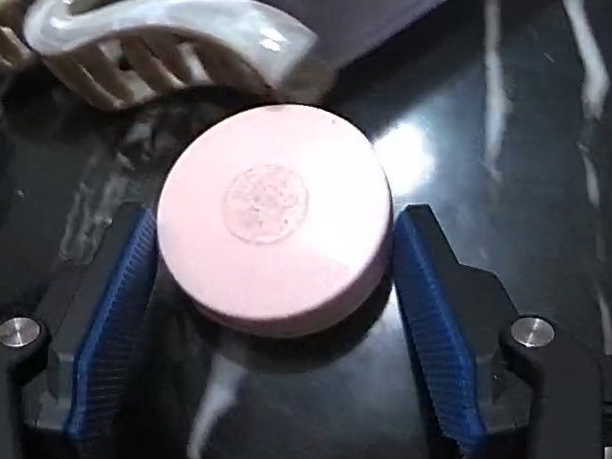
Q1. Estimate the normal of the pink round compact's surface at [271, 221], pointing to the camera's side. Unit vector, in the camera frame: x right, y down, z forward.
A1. [-0.13, -0.33, -0.94]

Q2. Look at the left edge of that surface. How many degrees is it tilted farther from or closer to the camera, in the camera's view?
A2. 11 deg farther from the camera

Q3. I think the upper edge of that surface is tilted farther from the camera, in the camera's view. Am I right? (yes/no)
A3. Yes

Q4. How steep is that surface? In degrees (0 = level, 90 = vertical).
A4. 4 deg

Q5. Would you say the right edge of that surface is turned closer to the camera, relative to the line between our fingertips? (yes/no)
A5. Yes

